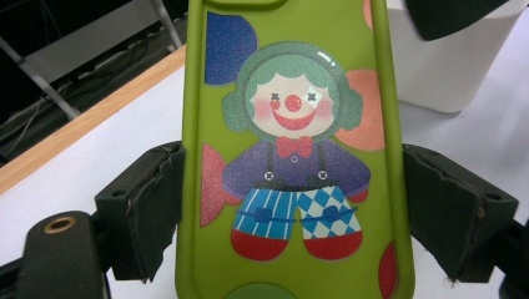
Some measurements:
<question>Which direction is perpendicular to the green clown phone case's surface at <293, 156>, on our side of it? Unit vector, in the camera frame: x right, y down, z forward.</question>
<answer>(0.01, -0.17, -0.99)</answer>
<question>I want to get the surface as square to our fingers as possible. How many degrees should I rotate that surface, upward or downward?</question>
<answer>turn it 27° down</answer>
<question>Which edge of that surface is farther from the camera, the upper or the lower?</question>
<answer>upper</answer>
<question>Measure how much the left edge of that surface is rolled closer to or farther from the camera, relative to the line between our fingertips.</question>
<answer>0°</answer>
